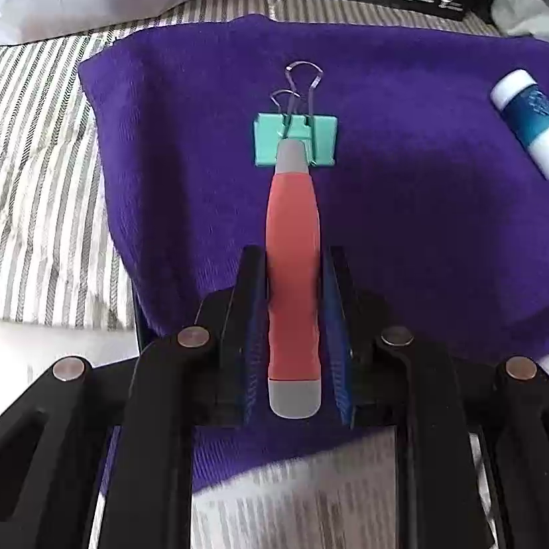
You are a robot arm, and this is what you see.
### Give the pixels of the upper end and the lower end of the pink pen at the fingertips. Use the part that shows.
(289, 139) and (296, 418)

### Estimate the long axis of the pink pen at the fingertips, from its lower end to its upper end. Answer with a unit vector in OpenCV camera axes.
x=-0.01, y=-0.99, z=0.16

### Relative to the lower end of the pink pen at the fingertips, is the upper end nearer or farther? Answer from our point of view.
farther

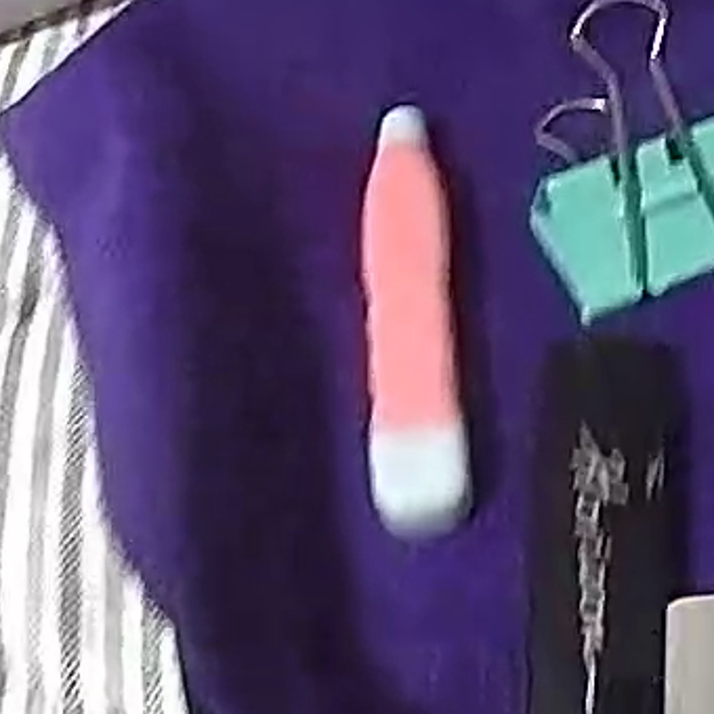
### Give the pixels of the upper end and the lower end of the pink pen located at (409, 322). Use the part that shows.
(404, 105) and (422, 538)

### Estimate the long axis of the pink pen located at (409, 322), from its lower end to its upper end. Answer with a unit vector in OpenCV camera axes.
x=-0.02, y=-0.83, z=0.56

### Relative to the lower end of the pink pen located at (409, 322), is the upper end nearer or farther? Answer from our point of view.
farther

